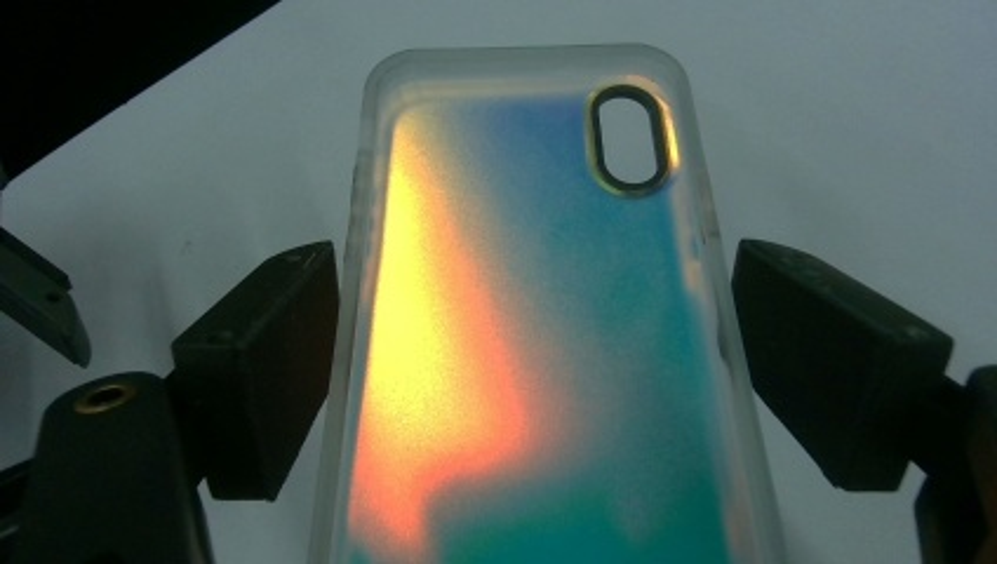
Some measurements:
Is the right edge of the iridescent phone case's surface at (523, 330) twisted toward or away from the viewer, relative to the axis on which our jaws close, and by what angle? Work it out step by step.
Normal (right, down, forward): x=0.05, y=-0.39, z=-0.92
Line between the fingertips: x=1.00, y=0.01, z=0.01
Result: away from the viewer by 2°
